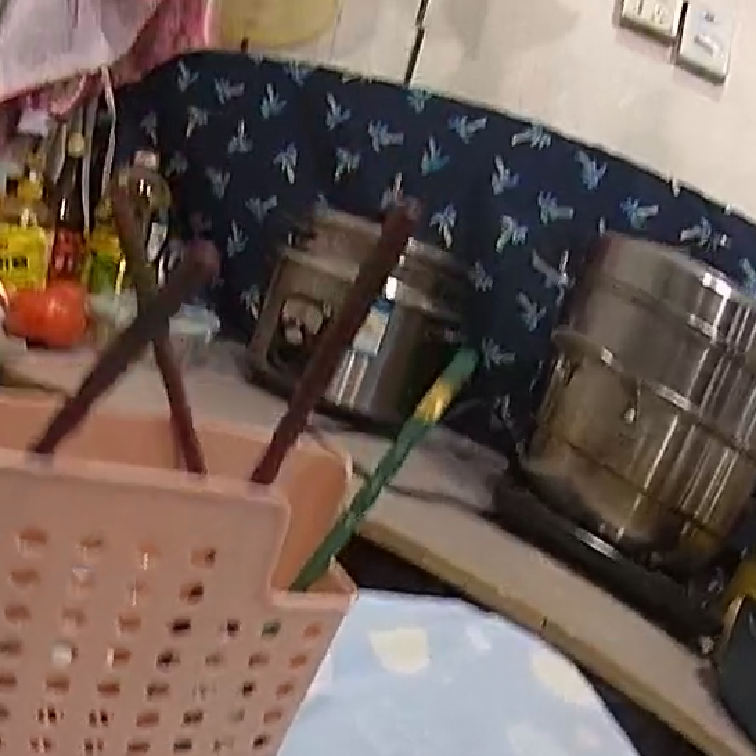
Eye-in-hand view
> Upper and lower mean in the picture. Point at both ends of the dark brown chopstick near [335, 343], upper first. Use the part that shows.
[410, 205] and [258, 484]
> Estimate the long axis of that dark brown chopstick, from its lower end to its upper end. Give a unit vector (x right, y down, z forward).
x=0.50, y=-0.85, z=-0.16
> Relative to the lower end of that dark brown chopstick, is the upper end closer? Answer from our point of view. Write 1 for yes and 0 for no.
1
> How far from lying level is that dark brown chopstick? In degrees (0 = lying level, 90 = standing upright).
80°
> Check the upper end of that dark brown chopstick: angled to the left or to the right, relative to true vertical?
right
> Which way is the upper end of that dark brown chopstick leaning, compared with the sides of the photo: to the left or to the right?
right
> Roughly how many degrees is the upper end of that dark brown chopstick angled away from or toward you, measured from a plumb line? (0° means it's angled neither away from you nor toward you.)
2° toward
